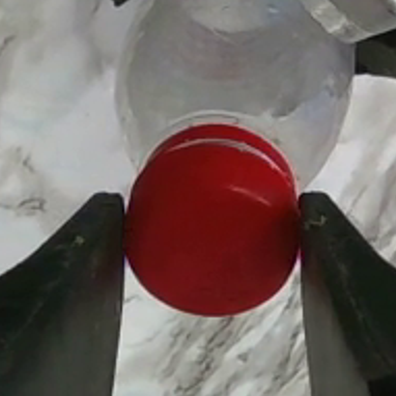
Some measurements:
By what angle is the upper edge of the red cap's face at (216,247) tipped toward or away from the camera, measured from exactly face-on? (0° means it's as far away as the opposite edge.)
30° toward.

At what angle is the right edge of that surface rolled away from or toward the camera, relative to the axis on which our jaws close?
2° away.

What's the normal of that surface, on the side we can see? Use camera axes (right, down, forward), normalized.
x=-0.01, y=0.45, z=-0.89

